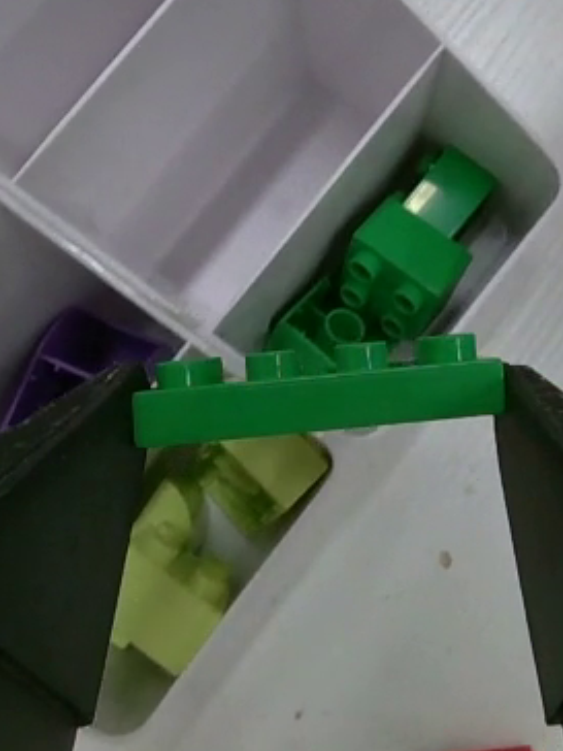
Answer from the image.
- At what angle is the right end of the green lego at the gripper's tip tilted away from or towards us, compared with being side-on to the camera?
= away by 2 degrees
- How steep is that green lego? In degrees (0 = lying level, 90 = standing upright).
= 5 degrees
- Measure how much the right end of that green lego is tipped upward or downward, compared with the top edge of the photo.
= up by 6 degrees
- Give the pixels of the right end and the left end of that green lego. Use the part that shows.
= [503, 375] and [133, 414]
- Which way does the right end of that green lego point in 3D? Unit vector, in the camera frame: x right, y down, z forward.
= [0.99, -0.10, 0.00]
